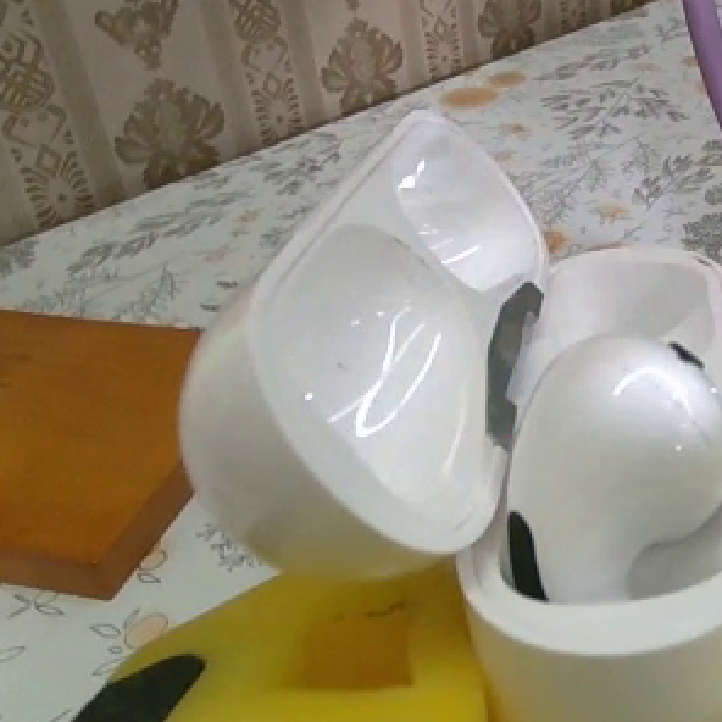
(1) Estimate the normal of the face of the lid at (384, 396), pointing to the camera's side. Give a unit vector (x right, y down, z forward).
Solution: [0.57, -0.43, -0.70]
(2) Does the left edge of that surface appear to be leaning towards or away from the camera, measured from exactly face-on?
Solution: Towards the camera
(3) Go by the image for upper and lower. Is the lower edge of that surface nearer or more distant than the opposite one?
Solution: Nearer
